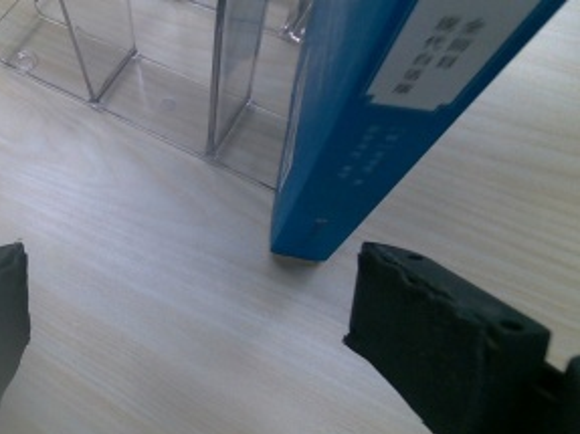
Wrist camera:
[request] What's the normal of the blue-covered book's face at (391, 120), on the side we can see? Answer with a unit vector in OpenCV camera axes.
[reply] [-0.07, 0.90, -0.43]
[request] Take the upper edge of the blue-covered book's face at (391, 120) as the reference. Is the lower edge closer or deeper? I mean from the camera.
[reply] Deeper.
